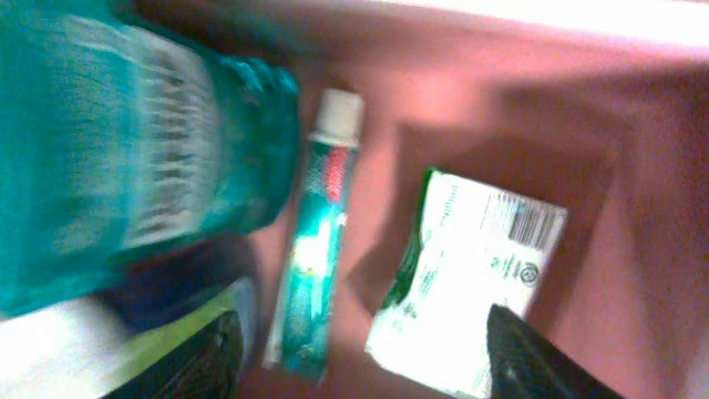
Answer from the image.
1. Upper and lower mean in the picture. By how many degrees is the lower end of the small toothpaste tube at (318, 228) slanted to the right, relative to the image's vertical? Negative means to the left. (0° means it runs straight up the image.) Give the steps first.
Ends: lower (288, 374); upper (346, 91)
Result: -12
